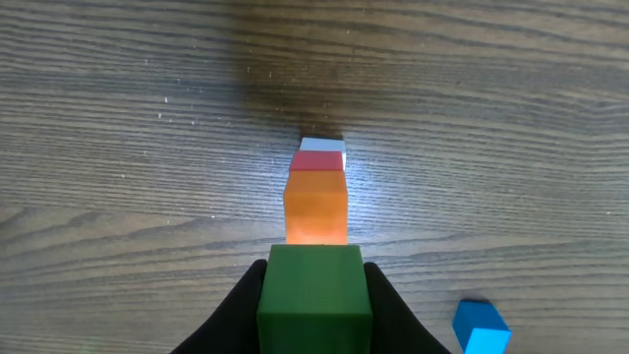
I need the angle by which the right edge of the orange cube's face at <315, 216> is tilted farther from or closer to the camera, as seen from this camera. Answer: 5° closer.
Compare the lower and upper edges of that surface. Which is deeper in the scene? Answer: Lower.
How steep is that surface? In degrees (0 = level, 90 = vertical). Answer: 8°.
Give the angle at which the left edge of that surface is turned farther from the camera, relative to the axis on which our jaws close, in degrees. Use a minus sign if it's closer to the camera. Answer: 4
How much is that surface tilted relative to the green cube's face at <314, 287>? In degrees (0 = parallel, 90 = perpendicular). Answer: 73°.
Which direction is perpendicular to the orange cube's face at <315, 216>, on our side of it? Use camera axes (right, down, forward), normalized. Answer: (-0.08, 0.22, -0.97)
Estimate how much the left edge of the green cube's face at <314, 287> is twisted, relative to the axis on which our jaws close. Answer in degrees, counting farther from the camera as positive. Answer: 0
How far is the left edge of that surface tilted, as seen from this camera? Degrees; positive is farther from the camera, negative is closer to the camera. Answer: -1
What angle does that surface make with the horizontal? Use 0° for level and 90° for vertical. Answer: 80°.
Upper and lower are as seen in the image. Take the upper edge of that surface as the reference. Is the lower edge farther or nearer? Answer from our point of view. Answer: Nearer.
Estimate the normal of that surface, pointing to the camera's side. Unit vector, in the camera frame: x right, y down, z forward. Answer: (0.02, -0.87, -0.50)
